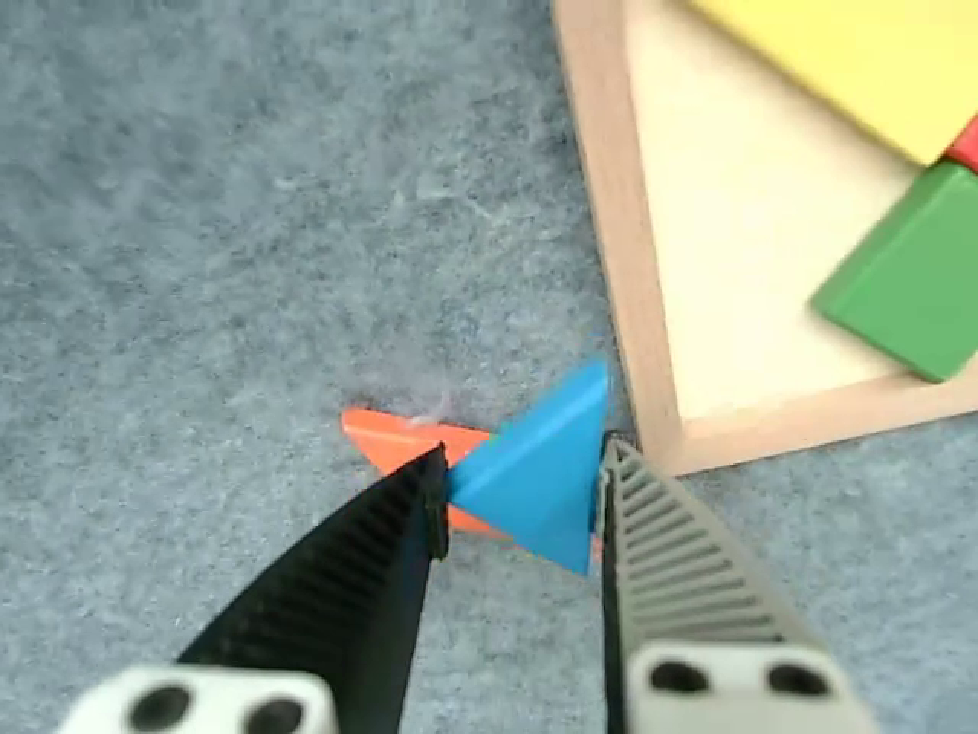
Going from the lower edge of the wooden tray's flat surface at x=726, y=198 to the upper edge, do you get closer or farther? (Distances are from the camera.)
Closer.
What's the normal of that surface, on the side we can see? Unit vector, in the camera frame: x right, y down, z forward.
(0.04, 0.53, -0.85)
